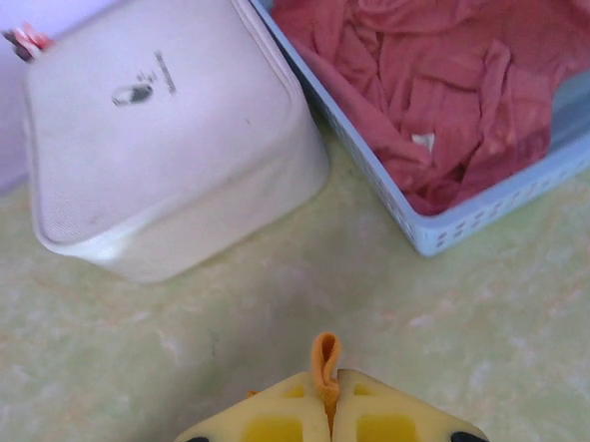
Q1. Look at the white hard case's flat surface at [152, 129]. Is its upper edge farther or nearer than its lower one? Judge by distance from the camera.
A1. Farther.

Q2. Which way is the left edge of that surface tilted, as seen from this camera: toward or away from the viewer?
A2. Away.

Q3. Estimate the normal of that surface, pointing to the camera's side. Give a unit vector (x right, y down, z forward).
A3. x=-0.29, y=-0.41, z=-0.86

